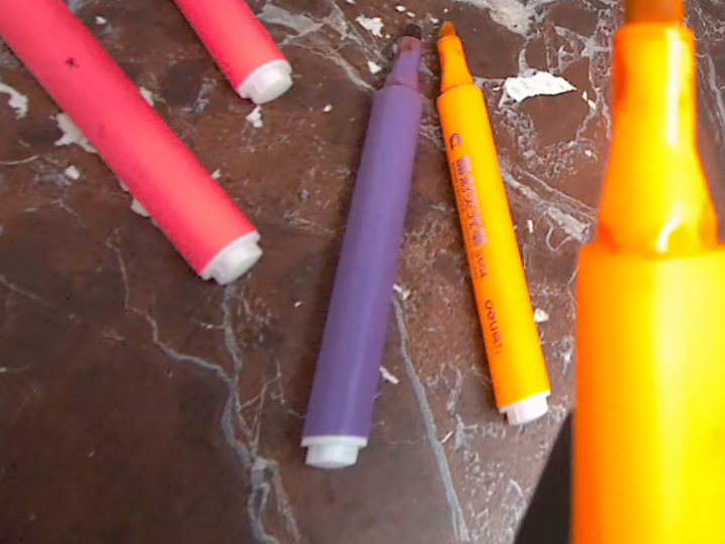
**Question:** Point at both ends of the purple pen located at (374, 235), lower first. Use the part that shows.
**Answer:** (330, 467) and (411, 37)

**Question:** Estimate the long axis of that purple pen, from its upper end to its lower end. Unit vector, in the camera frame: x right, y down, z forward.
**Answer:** [-0.14, 0.96, -0.24]

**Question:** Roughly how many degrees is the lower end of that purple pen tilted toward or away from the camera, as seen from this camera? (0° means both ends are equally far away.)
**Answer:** 17 degrees toward.

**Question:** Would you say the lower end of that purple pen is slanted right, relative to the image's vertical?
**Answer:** No.

